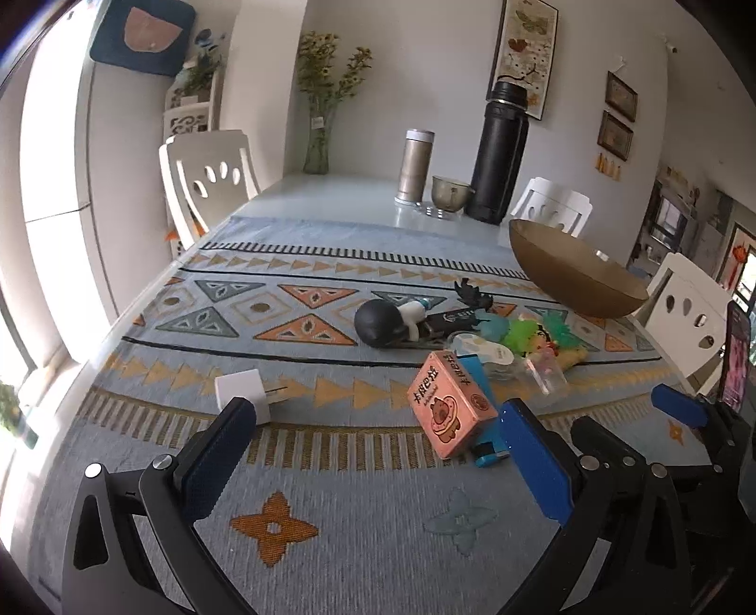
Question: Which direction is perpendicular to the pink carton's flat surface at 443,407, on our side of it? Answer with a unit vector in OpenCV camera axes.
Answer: (-0.87, -0.10, -0.49)

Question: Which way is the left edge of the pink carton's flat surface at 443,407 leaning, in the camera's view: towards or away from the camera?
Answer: away from the camera

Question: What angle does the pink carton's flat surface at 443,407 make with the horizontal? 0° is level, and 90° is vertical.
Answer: 77°

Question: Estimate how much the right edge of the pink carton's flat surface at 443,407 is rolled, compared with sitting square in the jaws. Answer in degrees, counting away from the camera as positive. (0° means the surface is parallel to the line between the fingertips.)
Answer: -61

